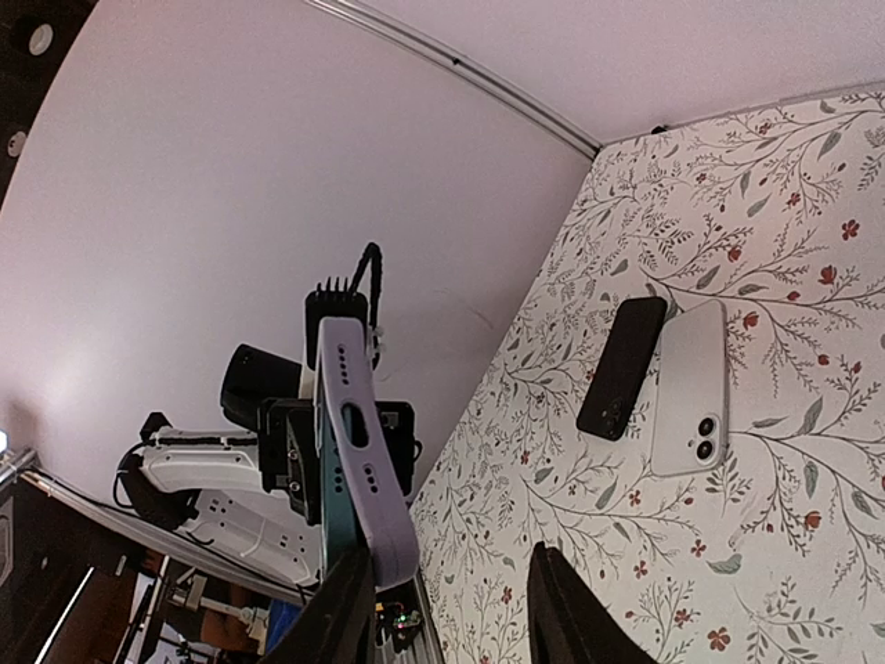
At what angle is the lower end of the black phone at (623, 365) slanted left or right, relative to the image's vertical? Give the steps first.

Ends: lower (598, 437); upper (646, 293)
Result: Left by 18 degrees.

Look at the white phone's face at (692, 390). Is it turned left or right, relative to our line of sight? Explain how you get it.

Normal (right, down, forward): (-0.86, -0.43, -0.27)
Result: Left.

